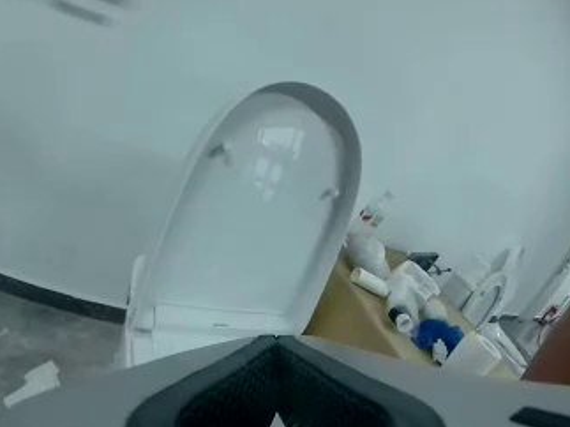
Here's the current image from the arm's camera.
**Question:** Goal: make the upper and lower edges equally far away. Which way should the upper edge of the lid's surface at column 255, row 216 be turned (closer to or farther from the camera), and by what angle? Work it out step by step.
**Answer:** Normal (right, down, forward): x=0.45, y=0.33, z=-0.83
Result: Turn it 21 degrees farther from the camera.

